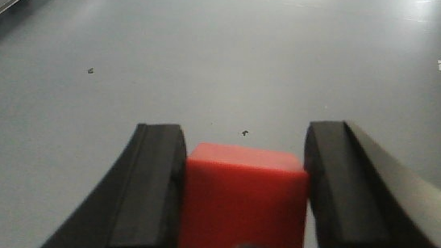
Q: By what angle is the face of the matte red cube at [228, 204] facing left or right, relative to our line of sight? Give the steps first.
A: Normal (right, down, forward): [-0.19, 0.29, -0.94]
Result: 11 deg left
